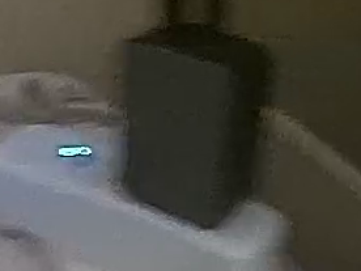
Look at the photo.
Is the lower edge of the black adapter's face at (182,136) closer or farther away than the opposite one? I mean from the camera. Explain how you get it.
Normal (right, down, forward): [-0.39, 0.33, -0.86]
Result: farther away
